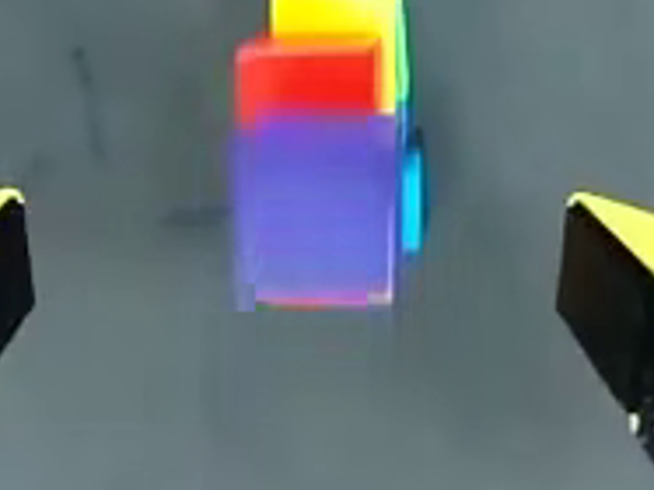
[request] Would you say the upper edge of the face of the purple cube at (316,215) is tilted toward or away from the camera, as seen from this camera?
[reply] Toward the camera.
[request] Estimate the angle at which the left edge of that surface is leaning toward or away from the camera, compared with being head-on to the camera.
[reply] 8 degrees away from the camera.
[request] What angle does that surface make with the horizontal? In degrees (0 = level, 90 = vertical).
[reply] 1 degree.
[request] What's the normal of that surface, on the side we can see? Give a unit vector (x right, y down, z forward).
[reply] [-0.11, 0.40, -0.91]
